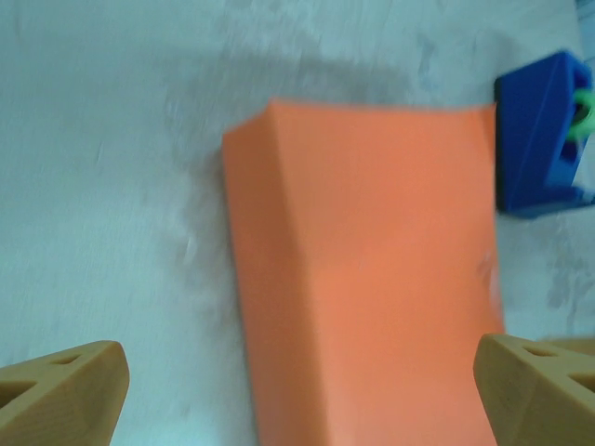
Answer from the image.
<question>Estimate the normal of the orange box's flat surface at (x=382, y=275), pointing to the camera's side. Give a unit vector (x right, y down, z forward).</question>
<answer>x=0.50, y=-0.09, z=-0.86</answer>
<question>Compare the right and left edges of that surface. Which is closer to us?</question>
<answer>the left edge</answer>
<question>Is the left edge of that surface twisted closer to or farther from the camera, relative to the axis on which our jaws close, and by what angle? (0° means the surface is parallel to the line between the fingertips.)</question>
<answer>closer to the camera by 29°</answer>
